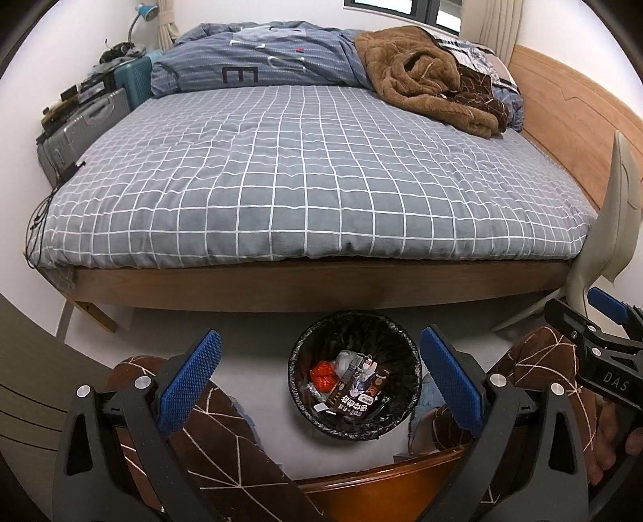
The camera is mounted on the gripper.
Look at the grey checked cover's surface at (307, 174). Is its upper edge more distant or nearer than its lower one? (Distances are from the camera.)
more distant
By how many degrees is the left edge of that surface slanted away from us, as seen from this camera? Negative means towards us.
-4
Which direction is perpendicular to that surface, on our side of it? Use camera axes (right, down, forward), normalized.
[0.08, -0.60, -0.80]
